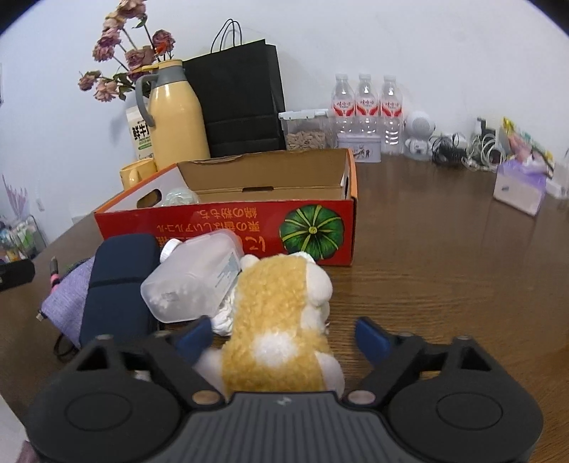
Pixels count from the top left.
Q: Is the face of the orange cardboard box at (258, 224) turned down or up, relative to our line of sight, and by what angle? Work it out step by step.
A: Normal (right, down, forward): (-0.19, 0.51, -0.84)
Result: down by 30 degrees
